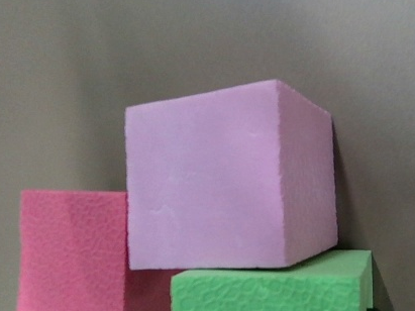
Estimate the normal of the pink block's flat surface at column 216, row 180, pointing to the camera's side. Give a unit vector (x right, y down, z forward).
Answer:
[-0.52, -0.10, -0.85]
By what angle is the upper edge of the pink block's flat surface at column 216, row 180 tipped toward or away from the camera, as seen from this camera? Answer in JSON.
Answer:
{"direction": "away", "degrees": 3}
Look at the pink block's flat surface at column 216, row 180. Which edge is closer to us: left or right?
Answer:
right
